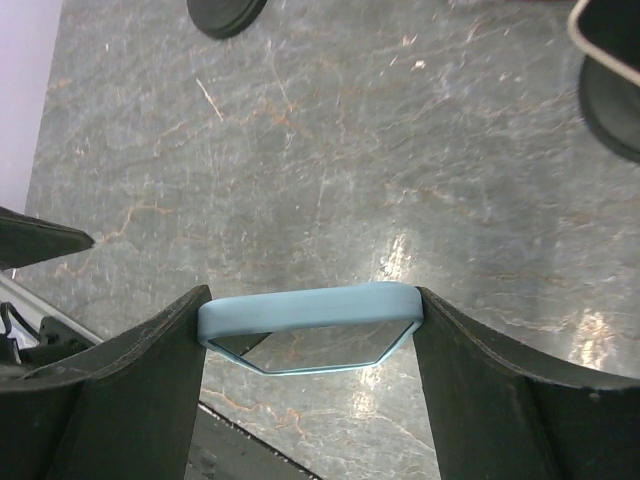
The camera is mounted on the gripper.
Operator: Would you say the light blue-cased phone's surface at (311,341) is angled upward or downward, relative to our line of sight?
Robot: Downward
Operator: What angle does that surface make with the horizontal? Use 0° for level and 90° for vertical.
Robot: 73°
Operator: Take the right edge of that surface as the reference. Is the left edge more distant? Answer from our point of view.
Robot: No
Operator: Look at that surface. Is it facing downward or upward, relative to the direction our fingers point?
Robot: Downward
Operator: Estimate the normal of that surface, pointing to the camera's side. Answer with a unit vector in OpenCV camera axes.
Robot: [0.08, 0.88, -0.46]
